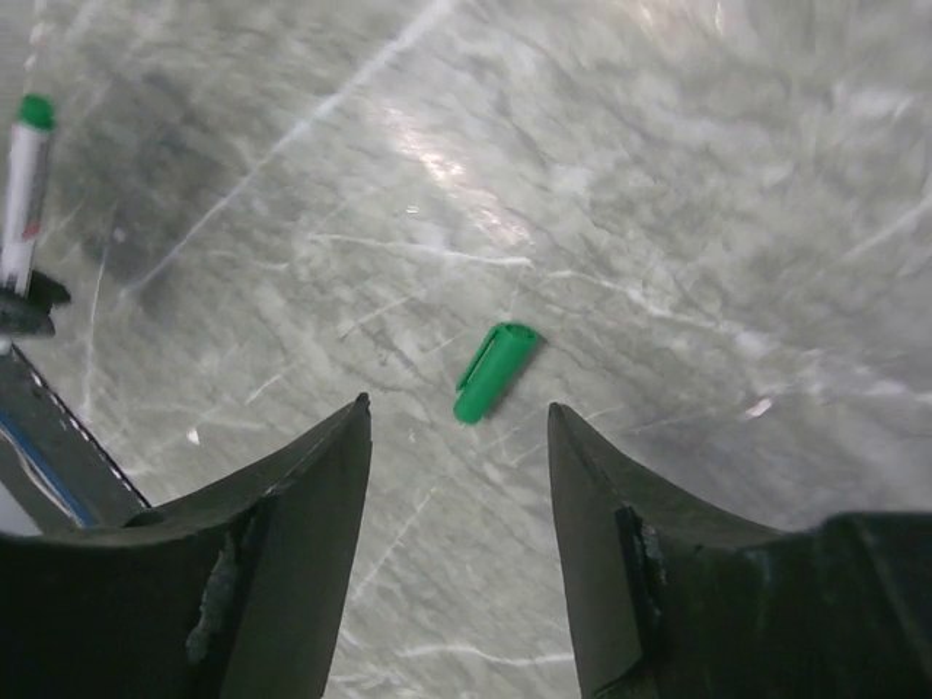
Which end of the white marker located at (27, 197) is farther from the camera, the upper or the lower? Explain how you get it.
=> Ends: upper (41, 97); lower (13, 293)
Axis, lower to upper (right, down, forward): x=0.55, y=-0.61, z=-0.57
Result: the lower end
